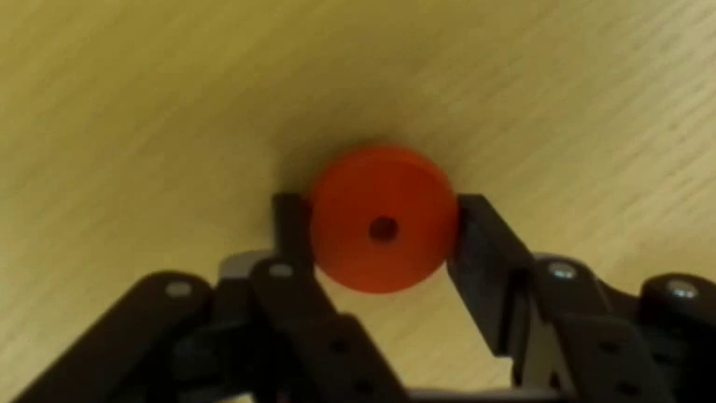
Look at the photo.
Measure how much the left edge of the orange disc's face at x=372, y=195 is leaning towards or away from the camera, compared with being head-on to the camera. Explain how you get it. Normal (right, down, forward): [0.12, 0.31, -0.94]
Result: Towards the camera by 9°
